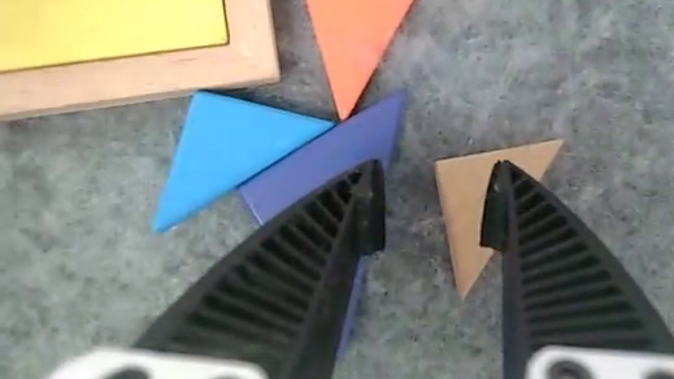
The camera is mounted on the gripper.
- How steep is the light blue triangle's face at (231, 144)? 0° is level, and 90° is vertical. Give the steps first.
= Normal (right, down, forward): [-0.04, 0.12, -0.99]
Up: [0.01, 0.04, -1.00]
Result: 5°
